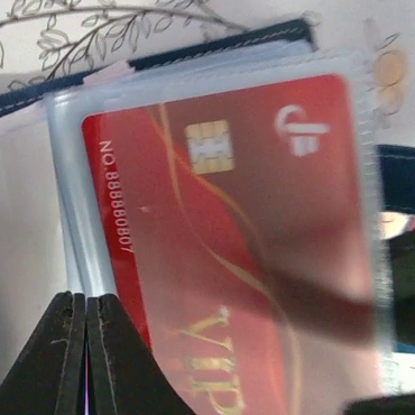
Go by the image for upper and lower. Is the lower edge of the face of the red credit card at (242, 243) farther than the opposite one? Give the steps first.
Normal (right, down, forward): x=-0.07, y=0.35, z=-0.93
Result: yes
